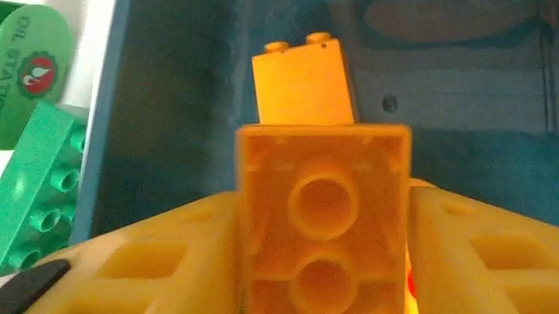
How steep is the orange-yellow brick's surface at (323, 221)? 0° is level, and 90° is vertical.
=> 20 degrees
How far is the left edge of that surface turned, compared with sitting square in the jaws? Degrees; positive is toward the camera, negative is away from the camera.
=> 1
